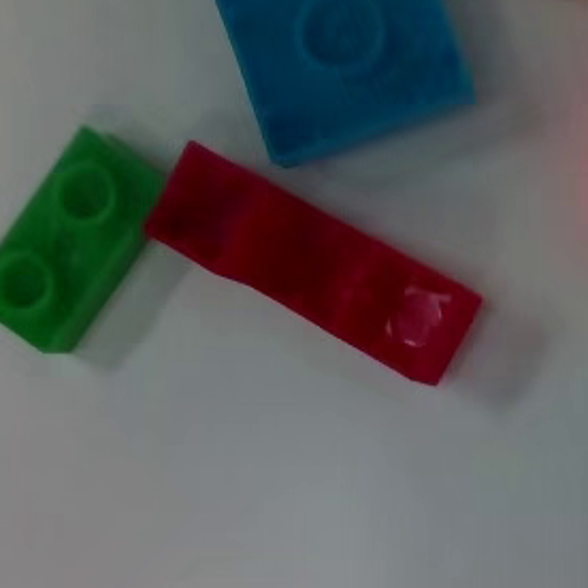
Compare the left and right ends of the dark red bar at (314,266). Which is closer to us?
right
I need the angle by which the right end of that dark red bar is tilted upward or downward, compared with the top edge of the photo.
down by 30 degrees
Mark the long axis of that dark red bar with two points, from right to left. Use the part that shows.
(457,350) and (167,179)
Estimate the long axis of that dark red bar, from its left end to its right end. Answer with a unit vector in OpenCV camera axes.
[0.84, 0.51, -0.19]
